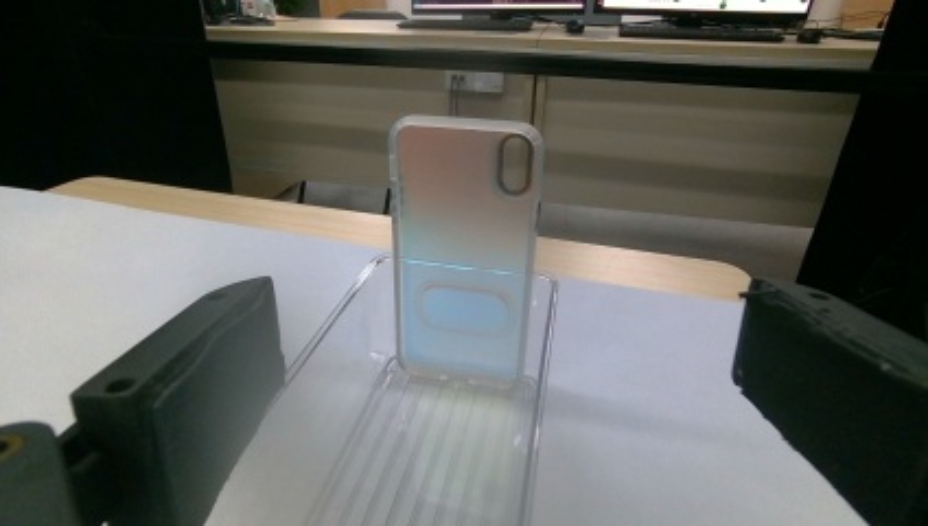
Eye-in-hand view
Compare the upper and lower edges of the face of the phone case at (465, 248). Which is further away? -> The lower edge
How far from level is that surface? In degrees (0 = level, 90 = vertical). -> 87°
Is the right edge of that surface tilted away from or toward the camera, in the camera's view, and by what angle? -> 11° toward the camera
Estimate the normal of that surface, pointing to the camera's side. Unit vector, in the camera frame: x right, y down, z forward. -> [-0.17, 0.47, -0.86]
